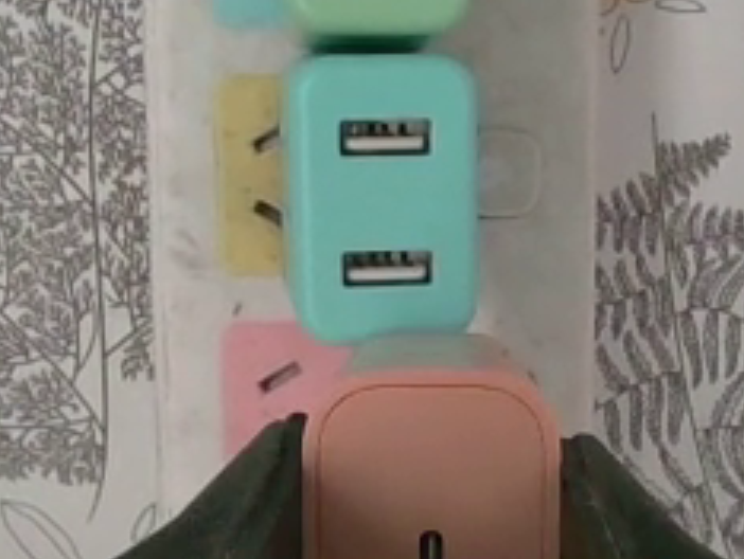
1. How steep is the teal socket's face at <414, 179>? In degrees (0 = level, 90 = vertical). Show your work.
Normal (right, down, forward): x=0.09, y=0.09, z=-0.99
Up: x=0.06, y=0.13, z=-0.99
Result: 3 degrees
